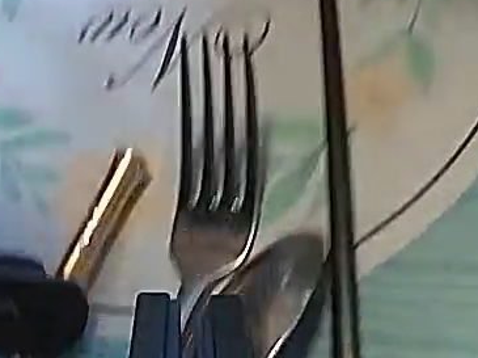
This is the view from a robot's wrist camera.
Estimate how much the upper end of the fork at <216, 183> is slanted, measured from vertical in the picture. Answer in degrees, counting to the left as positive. -6
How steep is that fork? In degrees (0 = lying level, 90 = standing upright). 2 degrees
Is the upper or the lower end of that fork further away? upper
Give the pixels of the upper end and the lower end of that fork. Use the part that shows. <230, 35> and <201, 331>
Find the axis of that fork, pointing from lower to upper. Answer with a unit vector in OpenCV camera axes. x=0.07, y=-0.87, z=0.49
